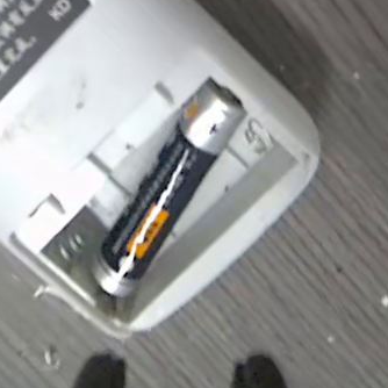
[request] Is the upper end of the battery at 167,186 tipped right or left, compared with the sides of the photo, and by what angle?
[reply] 31 degrees right
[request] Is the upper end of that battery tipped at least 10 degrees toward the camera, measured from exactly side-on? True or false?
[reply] true
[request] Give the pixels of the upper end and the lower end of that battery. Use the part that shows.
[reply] 226,89 and 103,290
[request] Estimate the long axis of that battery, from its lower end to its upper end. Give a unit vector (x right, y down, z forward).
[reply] [0.51, -0.75, -0.42]
